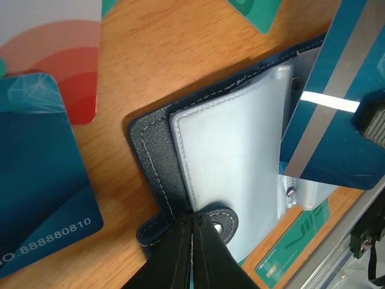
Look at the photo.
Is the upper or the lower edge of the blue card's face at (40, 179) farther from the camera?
Lower.
